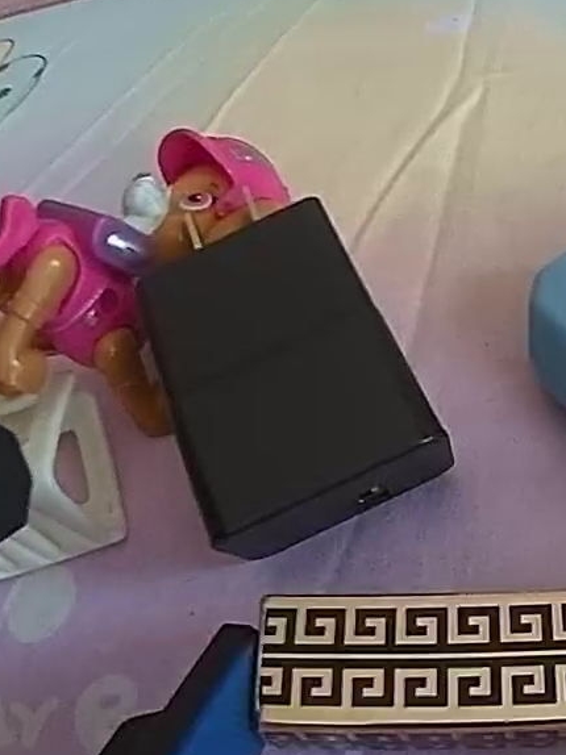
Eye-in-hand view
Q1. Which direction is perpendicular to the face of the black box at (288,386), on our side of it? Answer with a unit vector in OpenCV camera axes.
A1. x=-0.25, y=-0.33, z=-0.91

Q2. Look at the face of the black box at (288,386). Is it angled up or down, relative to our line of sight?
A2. up

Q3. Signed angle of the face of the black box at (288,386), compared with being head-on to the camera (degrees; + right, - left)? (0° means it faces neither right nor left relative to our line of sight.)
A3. -15

